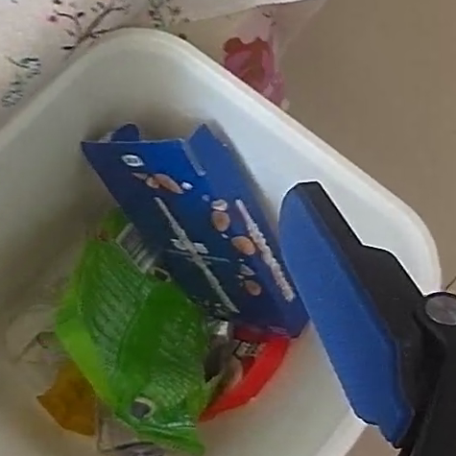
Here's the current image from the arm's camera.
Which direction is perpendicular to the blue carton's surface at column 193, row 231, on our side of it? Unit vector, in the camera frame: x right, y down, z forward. [-0.45, 0.73, -0.51]
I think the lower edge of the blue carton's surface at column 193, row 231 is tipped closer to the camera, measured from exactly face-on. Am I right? No
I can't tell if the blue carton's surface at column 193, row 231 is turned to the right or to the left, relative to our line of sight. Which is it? To the left
